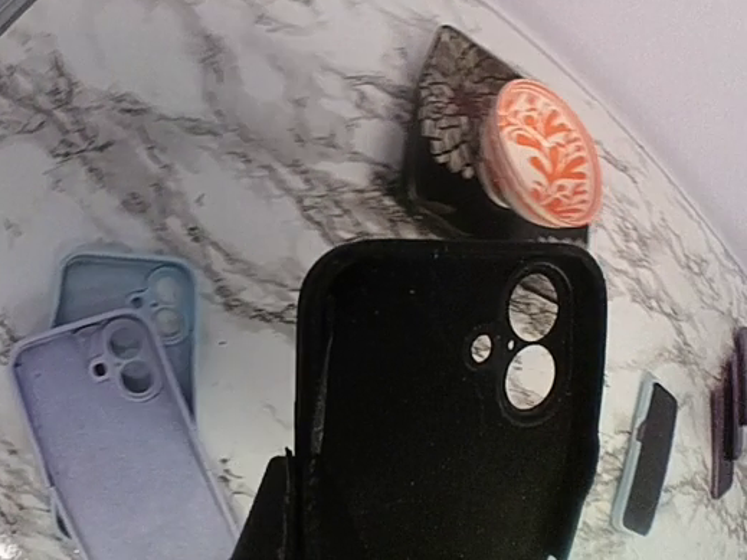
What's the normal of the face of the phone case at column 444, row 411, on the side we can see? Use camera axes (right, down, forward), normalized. x=0.26, y=0.08, z=-0.96
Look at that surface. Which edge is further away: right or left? right
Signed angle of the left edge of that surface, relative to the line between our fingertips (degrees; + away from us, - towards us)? -7
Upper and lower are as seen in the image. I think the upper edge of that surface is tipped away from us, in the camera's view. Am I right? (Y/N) N
